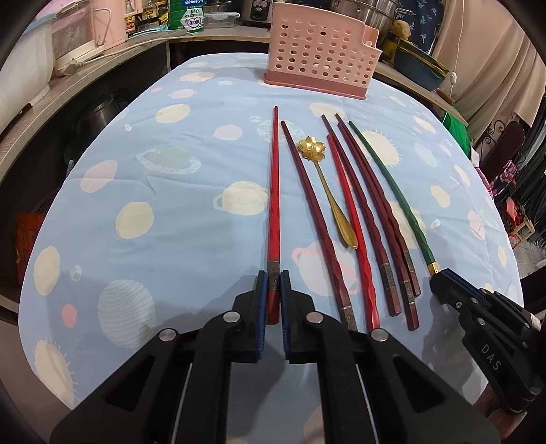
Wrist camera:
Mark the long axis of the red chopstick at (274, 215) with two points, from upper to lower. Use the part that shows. (275, 106) and (272, 324)
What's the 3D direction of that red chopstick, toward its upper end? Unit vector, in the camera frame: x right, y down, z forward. (0.02, -0.85, 0.53)
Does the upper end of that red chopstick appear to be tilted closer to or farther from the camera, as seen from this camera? farther
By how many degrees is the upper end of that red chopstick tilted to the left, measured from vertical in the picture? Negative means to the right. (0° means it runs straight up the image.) -1
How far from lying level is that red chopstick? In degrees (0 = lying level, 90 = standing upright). 1°
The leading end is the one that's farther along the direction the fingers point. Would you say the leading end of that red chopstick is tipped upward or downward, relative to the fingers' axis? up
